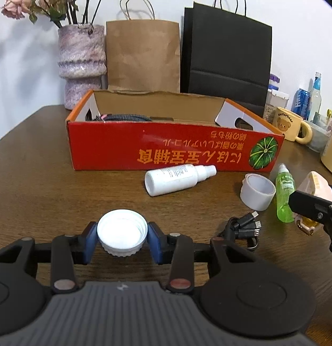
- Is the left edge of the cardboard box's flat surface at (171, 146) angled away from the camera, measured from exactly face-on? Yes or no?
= No
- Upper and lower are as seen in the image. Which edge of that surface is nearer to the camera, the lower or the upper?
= The upper edge
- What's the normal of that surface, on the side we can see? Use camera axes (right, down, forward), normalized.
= (0.19, 0.59, -0.78)
